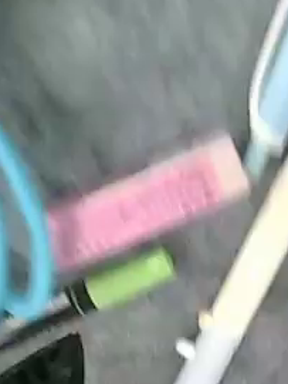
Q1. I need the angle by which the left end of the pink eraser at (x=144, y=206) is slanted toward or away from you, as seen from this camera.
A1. 7 degrees away from me

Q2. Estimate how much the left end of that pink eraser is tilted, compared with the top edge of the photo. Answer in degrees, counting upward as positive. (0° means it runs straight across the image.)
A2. -24

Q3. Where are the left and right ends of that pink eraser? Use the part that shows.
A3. (x=47, y=248) and (x=242, y=163)

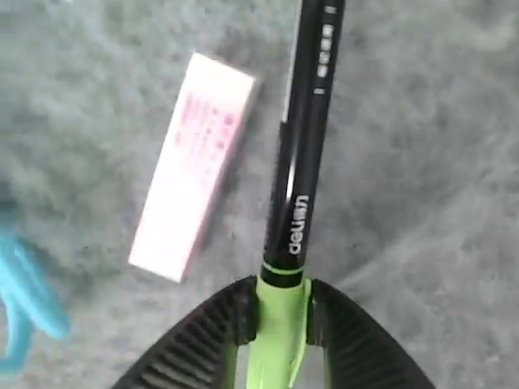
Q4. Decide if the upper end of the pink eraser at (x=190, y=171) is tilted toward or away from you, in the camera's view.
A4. toward me

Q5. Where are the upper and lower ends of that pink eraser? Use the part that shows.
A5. (x=225, y=64) and (x=155, y=276)

